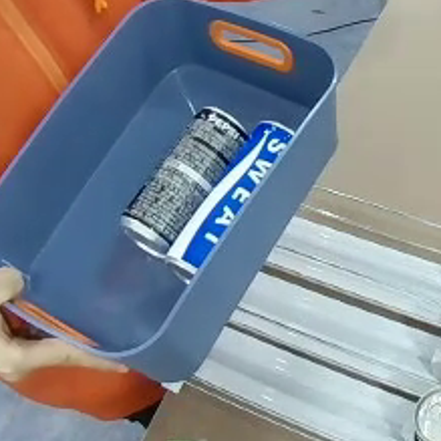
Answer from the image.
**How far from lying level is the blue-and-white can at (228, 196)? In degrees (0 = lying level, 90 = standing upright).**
3 deg

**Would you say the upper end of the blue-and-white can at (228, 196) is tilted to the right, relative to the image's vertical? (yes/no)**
yes

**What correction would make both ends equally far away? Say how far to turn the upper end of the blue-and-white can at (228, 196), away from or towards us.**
turn it 16 deg towards us

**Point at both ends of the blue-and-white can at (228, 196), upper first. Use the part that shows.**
(282, 124) and (176, 269)

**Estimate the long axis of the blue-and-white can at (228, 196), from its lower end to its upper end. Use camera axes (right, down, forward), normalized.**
(0.58, -0.78, 0.23)

